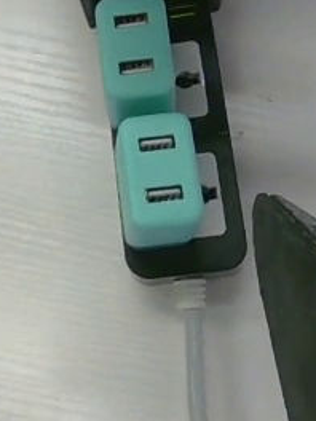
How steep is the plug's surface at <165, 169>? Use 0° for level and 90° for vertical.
4°
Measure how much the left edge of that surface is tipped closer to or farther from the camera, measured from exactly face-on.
closer by 1°
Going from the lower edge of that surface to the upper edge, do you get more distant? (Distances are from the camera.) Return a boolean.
true
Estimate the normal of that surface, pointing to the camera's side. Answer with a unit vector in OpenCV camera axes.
[0.01, -0.21, -0.98]
